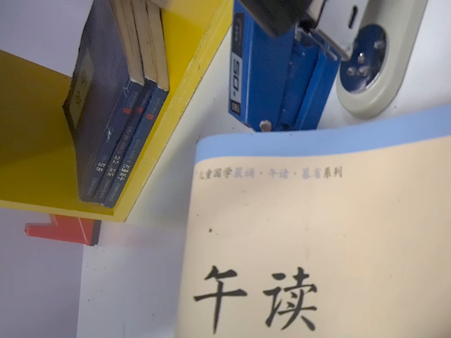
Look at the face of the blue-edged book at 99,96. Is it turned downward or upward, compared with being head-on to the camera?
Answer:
upward
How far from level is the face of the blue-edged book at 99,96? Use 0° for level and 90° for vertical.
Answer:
4°
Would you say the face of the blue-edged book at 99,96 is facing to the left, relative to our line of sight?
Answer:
yes
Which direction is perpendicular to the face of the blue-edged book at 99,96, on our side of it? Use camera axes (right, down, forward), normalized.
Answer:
(-0.89, -0.18, -0.42)
